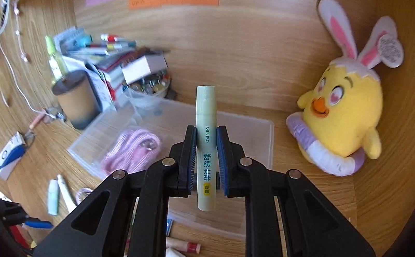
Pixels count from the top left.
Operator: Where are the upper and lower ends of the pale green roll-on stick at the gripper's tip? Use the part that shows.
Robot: (205, 85) and (206, 210)
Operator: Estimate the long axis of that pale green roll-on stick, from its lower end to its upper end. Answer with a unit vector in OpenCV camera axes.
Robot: x=-0.01, y=-1.00, z=-0.05
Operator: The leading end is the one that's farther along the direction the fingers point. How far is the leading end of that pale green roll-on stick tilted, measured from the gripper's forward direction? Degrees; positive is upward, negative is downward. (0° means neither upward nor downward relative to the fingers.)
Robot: 65
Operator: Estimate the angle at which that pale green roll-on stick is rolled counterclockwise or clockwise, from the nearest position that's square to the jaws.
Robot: Counterclockwise by 1 degree.
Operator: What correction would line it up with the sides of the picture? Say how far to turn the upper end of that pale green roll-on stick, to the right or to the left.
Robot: 0 degrees.
